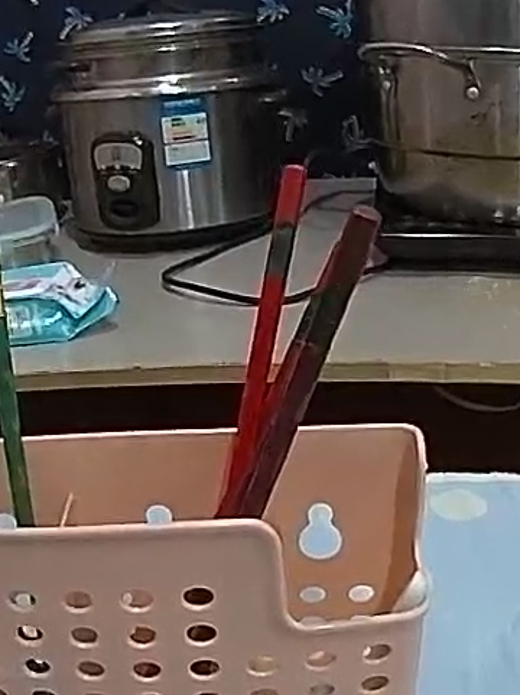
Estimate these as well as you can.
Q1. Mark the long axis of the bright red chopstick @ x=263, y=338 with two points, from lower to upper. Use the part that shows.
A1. x=230, y=515 and x=297, y=163

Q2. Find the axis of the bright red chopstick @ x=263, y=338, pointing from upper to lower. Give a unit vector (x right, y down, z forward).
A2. (-0.18, 0.98, 0.05)

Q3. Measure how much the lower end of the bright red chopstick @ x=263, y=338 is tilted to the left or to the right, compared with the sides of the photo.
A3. Left by 11°.

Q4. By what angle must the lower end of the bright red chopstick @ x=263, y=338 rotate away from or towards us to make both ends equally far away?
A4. Turn it towards us by 2°.

